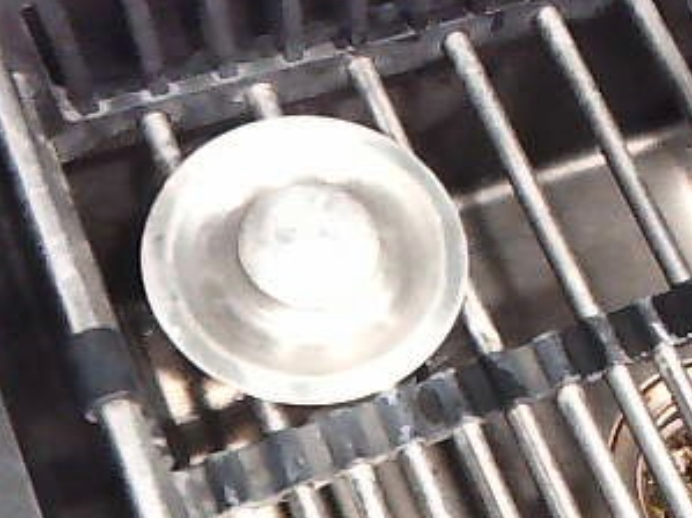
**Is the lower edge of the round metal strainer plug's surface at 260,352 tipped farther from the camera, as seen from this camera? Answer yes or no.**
No

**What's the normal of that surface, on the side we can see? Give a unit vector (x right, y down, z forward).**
x=0.01, y=-0.43, z=-0.90

